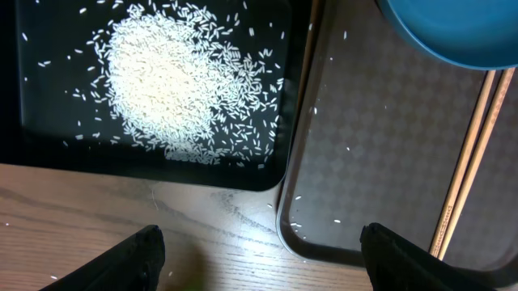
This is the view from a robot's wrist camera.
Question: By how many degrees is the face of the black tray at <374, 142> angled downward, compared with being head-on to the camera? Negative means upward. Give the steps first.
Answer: Normal (right, down, forward): (0.03, 0.20, -0.98)
Result: 12

